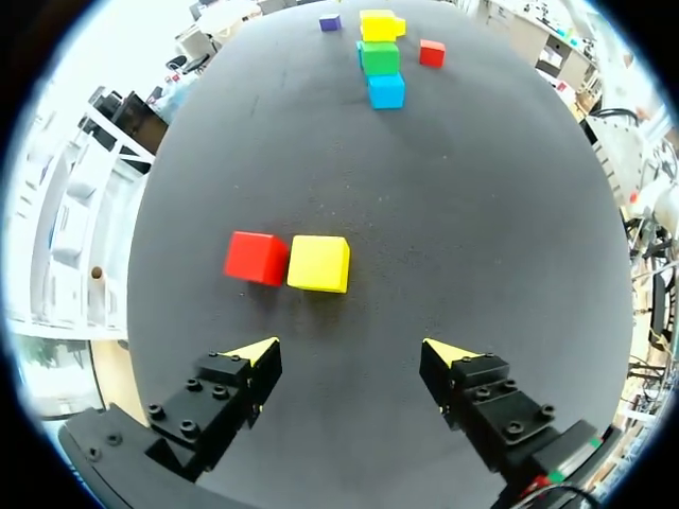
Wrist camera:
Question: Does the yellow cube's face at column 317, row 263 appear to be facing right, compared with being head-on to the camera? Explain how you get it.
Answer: Normal (right, down, forward): [-0.12, -0.24, -0.96]
Result: no

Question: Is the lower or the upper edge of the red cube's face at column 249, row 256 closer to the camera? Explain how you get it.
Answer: Normal (right, down, forward): [-0.10, -0.27, -0.96]
Result: the lower edge

